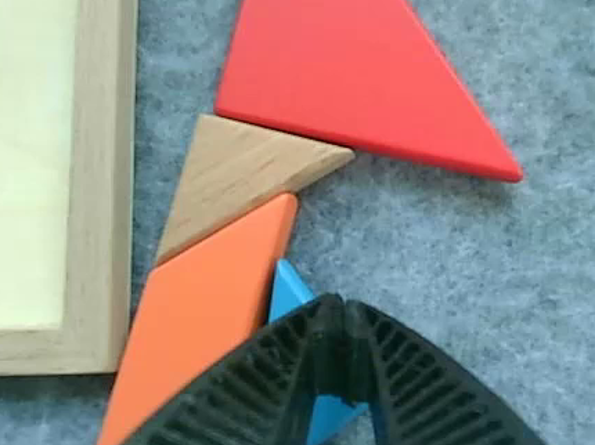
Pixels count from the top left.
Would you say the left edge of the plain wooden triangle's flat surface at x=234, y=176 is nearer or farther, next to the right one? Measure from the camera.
Farther

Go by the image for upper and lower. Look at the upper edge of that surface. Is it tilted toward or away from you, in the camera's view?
Away

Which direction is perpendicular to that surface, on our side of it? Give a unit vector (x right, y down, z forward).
(-0.23, -0.11, -0.97)

